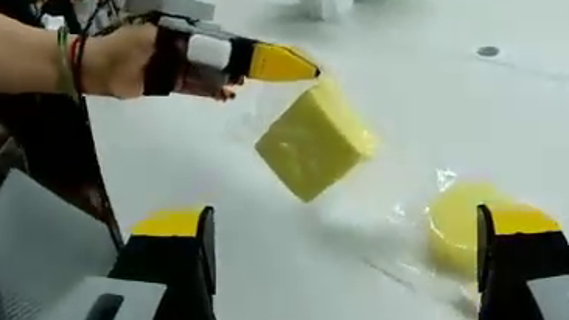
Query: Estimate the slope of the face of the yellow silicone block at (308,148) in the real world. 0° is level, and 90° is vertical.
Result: 59°
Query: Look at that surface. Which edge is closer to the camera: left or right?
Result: The right edge
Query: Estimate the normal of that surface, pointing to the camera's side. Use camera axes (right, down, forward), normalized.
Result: (-0.55, 0.24, -0.80)
